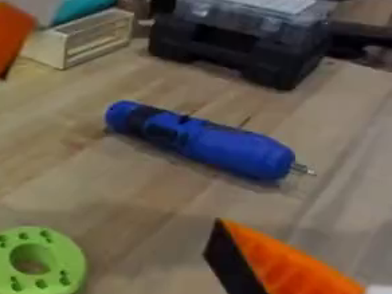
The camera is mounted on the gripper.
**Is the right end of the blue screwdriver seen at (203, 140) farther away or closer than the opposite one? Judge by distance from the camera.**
Closer

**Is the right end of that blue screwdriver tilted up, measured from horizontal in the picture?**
No

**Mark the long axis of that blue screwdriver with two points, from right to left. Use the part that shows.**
(314, 174) and (107, 111)

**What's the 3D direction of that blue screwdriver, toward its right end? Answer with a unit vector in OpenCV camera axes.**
[0.91, 0.33, -0.24]

